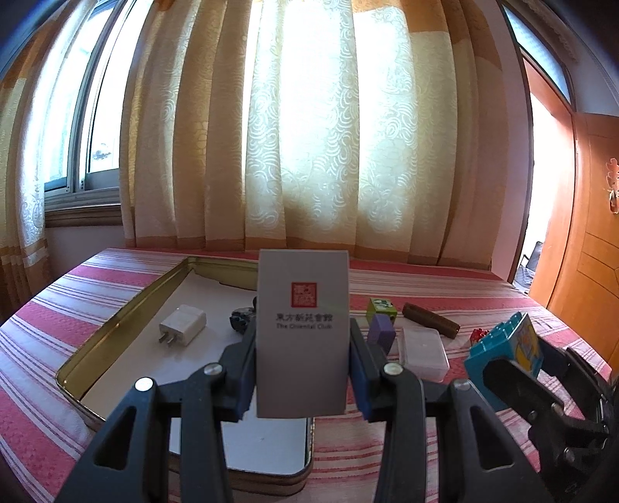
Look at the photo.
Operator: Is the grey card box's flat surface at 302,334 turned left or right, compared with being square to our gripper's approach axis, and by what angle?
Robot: 2° right
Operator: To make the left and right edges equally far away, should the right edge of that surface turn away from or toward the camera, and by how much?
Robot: turn it 3° toward the camera
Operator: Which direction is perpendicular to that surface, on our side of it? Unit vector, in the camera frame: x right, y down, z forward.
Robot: (0.08, -0.25, -0.97)
